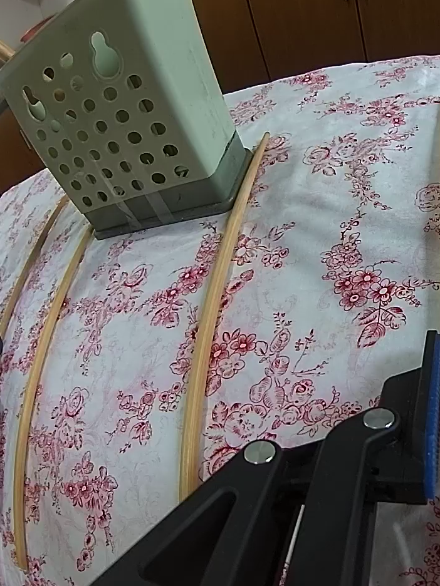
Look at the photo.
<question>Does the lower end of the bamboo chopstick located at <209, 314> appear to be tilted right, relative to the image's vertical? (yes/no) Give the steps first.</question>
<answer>Ends: lower <188, 502>; upper <267, 133>
Result: No.</answer>
